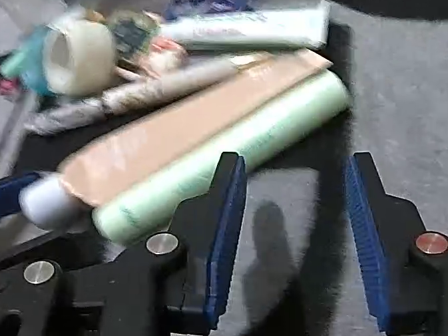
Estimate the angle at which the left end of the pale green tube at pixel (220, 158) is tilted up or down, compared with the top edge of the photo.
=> 32° down
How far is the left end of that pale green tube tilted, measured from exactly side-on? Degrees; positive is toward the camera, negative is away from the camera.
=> -8
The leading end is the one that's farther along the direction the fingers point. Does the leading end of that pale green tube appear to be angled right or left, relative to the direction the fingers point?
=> right
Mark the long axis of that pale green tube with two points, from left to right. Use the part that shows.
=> (99, 232) and (341, 81)
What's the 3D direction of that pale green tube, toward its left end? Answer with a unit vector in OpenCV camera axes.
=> [-0.84, 0.53, 0.13]
